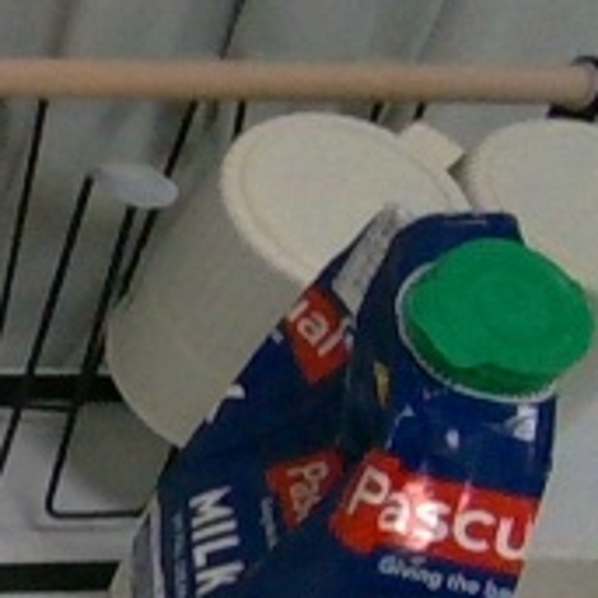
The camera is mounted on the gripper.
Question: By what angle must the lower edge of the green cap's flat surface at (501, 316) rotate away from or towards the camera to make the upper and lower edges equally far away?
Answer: Turn it 28 deg away from the camera.

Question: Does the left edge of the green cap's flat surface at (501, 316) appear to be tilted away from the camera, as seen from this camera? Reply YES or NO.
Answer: NO

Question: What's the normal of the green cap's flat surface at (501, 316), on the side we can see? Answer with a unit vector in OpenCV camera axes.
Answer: (0.16, -0.46, -0.87)

